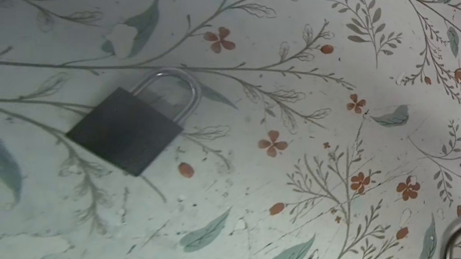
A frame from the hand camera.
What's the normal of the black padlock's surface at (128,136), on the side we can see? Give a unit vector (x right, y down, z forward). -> x=0.03, y=-0.06, z=-1.00
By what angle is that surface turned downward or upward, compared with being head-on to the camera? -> upward by 3 degrees
